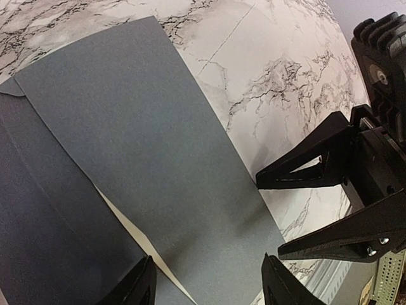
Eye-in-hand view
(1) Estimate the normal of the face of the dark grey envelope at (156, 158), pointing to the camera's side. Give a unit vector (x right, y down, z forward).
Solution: (0.53, -0.10, -0.85)
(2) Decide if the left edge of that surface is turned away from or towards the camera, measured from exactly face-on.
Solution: Towards the camera
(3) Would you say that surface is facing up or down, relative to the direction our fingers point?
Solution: Up
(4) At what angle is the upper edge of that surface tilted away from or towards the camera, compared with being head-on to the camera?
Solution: 5 deg away from the camera
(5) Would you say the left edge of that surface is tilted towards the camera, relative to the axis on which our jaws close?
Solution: Yes
